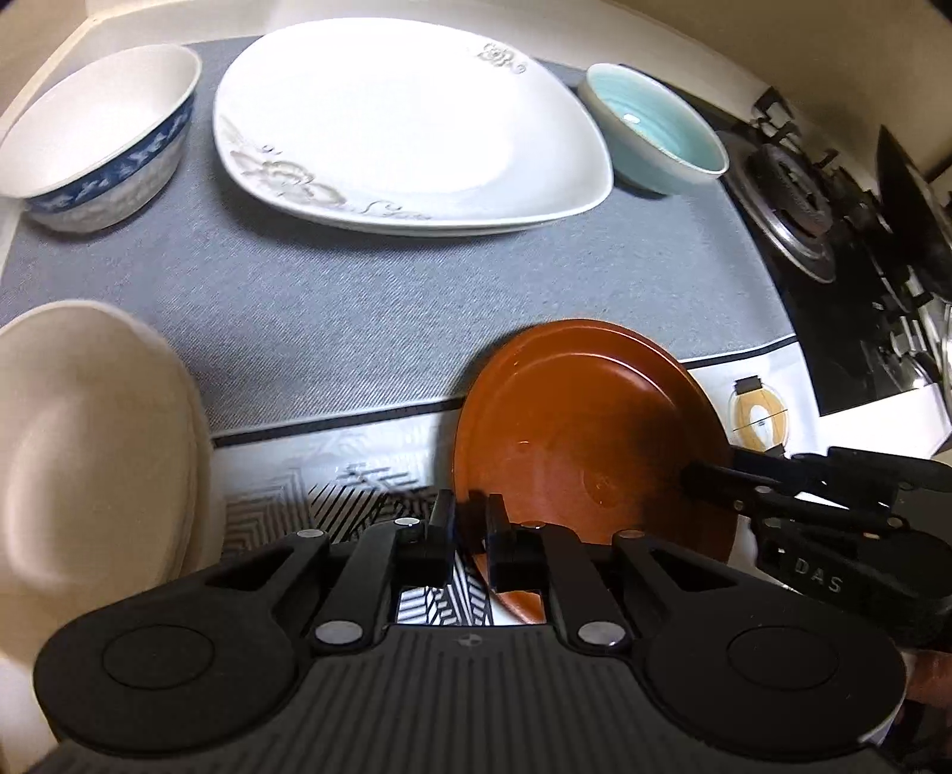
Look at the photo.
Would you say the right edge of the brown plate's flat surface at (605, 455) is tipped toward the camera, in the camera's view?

No.

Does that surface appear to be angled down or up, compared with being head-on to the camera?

Up.

